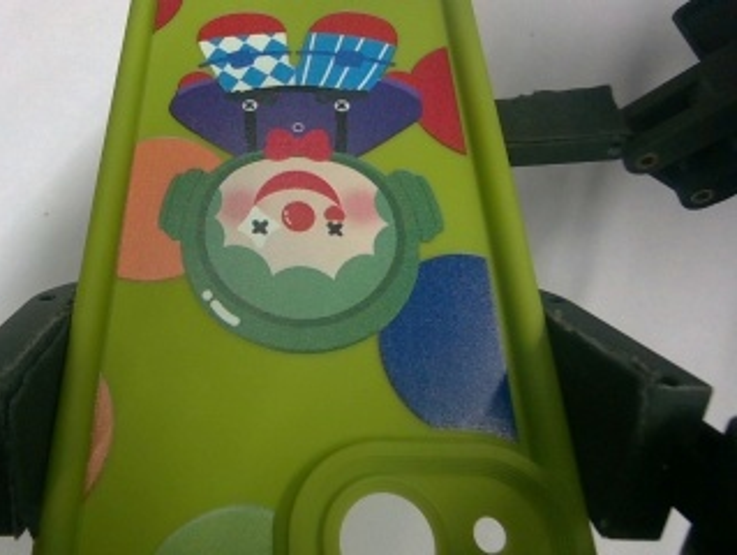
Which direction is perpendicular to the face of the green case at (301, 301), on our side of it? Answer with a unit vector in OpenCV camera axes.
(0.20, -0.40, -0.90)
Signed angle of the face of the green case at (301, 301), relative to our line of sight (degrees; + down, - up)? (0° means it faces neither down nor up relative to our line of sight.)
-21
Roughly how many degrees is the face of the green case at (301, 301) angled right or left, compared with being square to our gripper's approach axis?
Left by 2°.
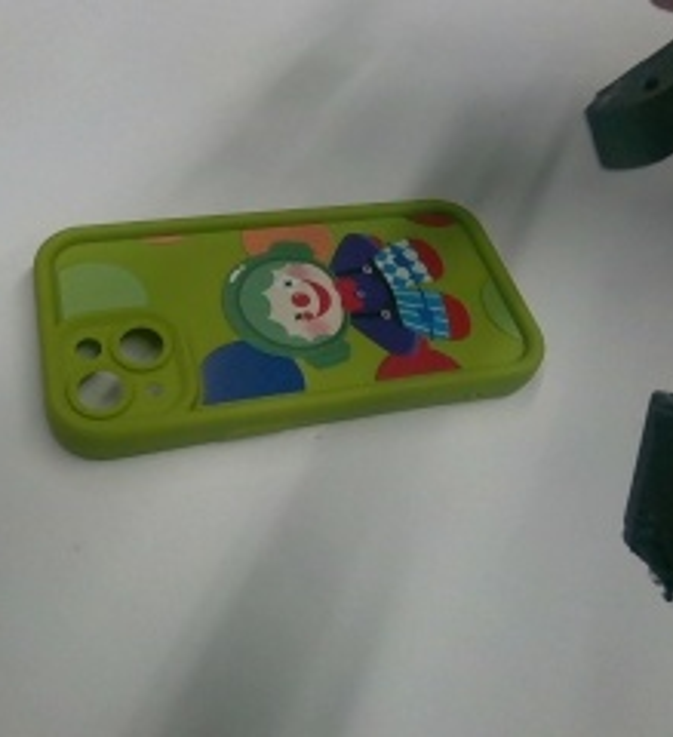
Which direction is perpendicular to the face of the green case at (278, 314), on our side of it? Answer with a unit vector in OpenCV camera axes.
(0.24, -0.54, -0.80)
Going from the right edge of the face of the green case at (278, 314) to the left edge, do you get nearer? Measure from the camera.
Yes.
